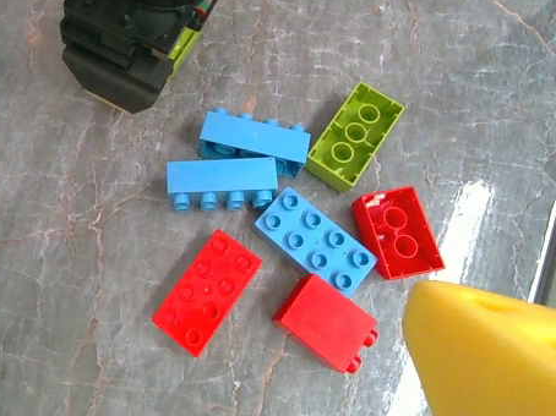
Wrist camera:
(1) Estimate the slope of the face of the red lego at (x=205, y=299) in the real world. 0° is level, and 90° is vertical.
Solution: 1°
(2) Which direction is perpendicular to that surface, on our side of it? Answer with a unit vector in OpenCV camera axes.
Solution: [0.16, -0.22, -0.96]
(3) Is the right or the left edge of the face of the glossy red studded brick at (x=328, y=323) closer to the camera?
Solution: left
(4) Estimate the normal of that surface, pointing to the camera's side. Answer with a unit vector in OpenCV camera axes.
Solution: [0.16, -0.23, -0.96]
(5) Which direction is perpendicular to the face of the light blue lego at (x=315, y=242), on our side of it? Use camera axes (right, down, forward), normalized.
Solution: [0.15, -0.21, -0.96]
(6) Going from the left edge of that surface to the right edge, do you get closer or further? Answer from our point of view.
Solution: further
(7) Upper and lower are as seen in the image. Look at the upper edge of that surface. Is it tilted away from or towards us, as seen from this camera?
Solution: away
